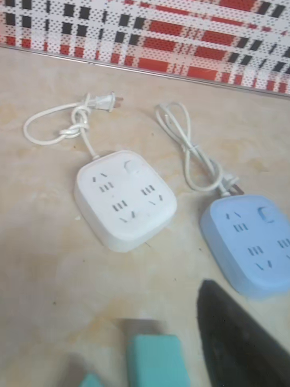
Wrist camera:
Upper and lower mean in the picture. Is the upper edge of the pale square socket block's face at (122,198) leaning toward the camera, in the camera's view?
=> No.
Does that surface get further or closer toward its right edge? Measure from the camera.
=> Further.
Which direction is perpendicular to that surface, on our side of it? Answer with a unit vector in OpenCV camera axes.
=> (0.32, -0.56, -0.76)
